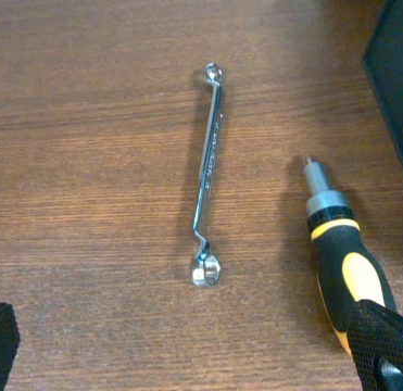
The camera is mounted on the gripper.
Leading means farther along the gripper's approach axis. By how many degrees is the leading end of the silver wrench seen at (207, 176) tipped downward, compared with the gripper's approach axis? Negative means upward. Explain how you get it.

Ends: upper (220, 63); lower (195, 286)
Axis, lower to upper (right, down, forward): [0.10, -0.88, 0.46]
Fingers: [-0.04, -0.44, 0.90]
Result: -37

